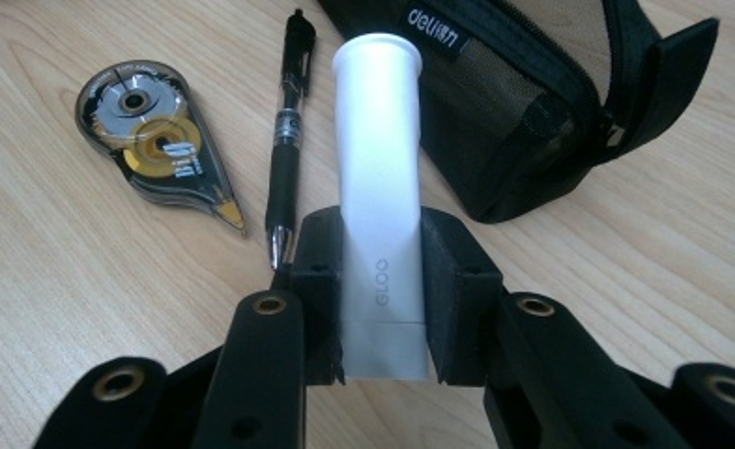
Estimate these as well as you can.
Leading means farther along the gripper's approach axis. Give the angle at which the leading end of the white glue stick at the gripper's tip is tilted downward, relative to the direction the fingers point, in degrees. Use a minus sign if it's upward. -58
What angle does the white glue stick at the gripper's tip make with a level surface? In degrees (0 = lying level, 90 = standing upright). 13°
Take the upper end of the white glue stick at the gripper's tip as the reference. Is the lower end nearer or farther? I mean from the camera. Nearer
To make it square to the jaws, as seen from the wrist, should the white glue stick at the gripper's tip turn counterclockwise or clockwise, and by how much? Turn it clockwise by 2°
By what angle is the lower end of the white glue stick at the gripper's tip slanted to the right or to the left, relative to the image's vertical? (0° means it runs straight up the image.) To the right by 3°
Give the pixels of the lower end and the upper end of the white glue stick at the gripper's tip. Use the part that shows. (x=386, y=378) and (x=369, y=34)
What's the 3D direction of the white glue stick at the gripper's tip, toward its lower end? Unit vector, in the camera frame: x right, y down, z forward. x=0.04, y=0.97, z=-0.24
